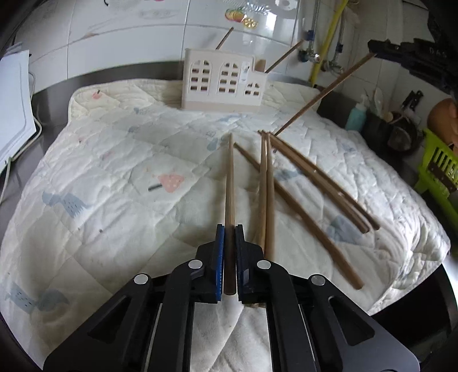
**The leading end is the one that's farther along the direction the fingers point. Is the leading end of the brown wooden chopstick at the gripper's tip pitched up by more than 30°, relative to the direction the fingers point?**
nope

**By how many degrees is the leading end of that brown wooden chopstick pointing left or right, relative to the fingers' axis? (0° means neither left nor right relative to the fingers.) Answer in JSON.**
{"direction": "right", "degrees": 1}

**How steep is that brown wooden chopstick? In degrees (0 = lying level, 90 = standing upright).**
6°

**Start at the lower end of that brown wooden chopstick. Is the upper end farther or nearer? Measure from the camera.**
farther

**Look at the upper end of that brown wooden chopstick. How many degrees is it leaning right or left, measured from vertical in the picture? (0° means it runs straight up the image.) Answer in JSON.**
{"direction": "none", "degrees": 0}

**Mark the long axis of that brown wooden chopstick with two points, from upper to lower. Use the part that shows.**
[230, 133] and [229, 295]

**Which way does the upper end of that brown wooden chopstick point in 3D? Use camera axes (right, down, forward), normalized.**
x=0.01, y=-0.57, z=0.82

